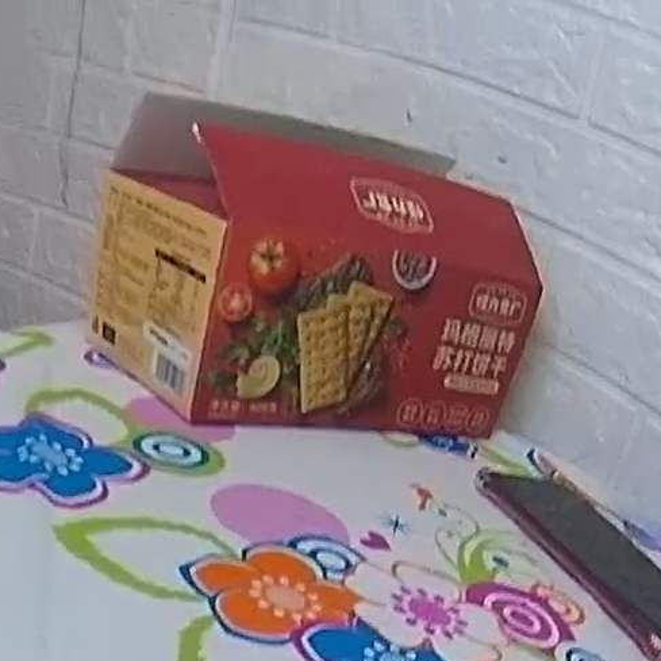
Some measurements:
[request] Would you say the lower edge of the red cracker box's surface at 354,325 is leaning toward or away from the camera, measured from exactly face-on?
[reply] Away
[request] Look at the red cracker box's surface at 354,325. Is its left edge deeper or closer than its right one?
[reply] Closer
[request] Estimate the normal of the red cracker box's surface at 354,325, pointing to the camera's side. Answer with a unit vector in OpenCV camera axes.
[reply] (0.58, 0.35, -0.74)
